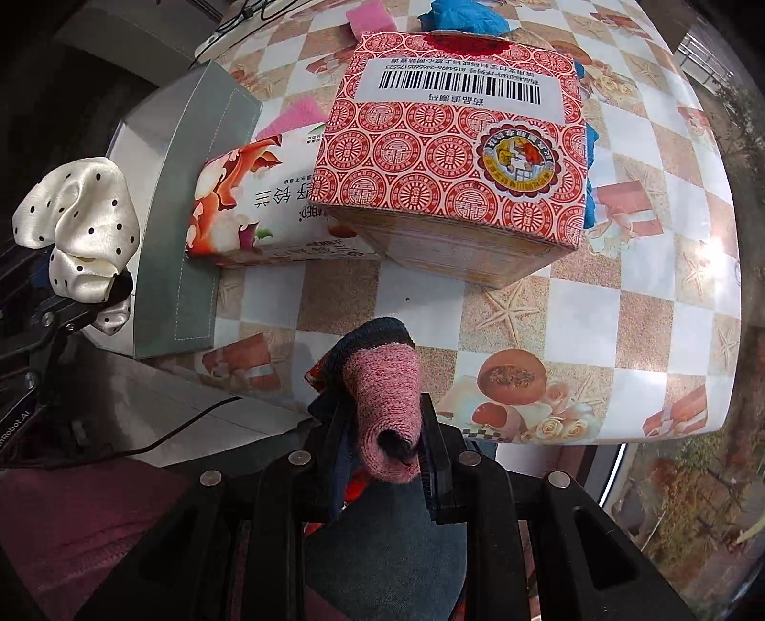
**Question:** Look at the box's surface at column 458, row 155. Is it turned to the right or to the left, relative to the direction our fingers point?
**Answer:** to the left

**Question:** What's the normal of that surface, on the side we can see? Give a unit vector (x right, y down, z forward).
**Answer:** x=-0.29, y=0.06, z=-0.96

